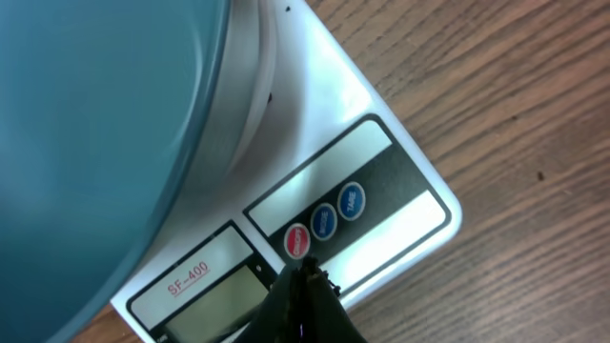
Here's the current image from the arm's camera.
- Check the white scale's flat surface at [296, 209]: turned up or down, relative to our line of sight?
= Down
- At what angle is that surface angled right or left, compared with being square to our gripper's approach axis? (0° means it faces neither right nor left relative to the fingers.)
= 5° left
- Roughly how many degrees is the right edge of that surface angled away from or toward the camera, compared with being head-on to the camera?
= 7° toward the camera
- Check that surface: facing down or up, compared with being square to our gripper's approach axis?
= Up
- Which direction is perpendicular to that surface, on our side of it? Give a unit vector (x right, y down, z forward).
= [-0.09, 0.12, -0.99]
